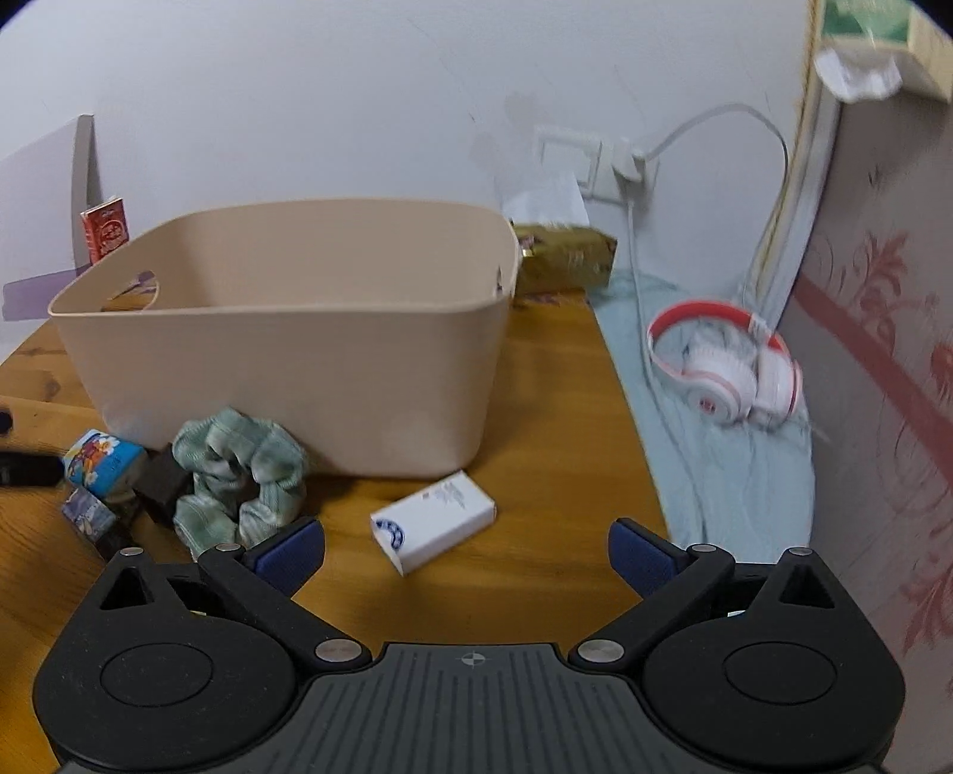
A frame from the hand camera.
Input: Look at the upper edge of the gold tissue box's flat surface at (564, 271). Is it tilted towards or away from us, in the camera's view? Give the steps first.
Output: Normal (right, down, forward): (0.44, 0.57, -0.70)
Result: towards
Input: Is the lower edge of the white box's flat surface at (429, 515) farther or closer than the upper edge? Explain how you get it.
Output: Normal (right, down, forward): (0.05, -0.79, -0.61)
Result: closer
